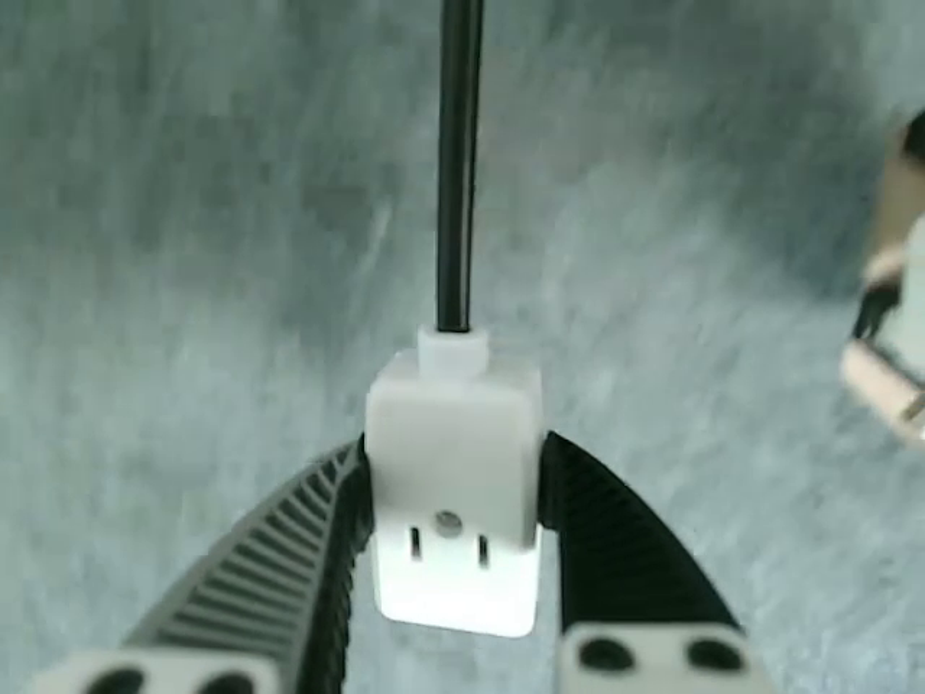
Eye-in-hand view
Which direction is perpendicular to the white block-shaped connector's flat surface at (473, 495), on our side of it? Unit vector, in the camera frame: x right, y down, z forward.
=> x=-0.16, y=0.33, z=-0.93
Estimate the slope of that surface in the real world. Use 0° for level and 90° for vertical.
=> 13 degrees.
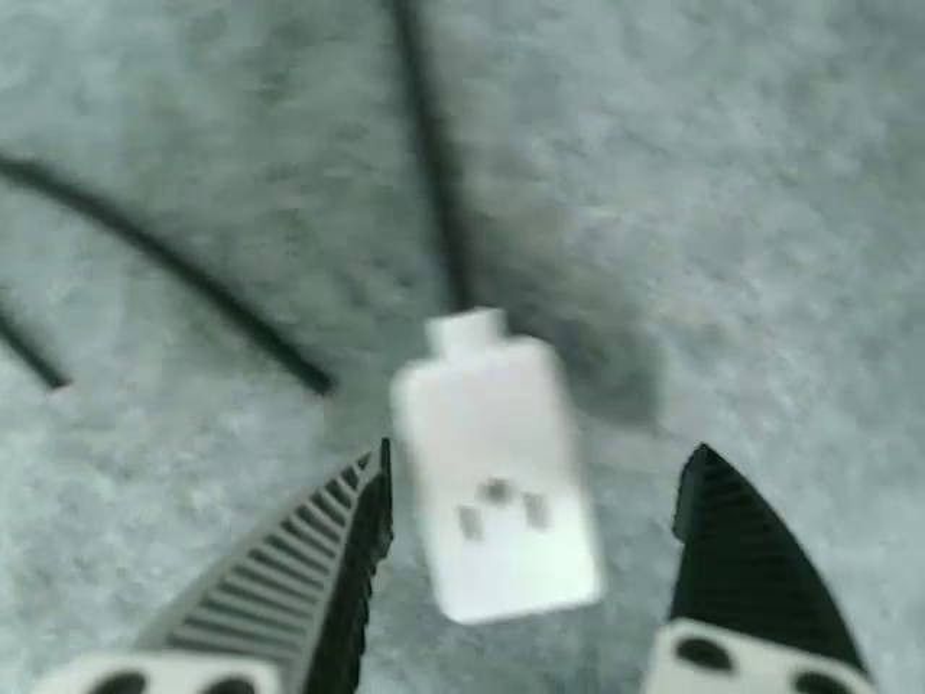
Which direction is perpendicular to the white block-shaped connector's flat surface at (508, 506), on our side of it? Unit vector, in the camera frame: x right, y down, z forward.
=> x=-0.04, y=0.20, z=-0.98
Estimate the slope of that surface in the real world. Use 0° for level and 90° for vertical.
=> 4 degrees.
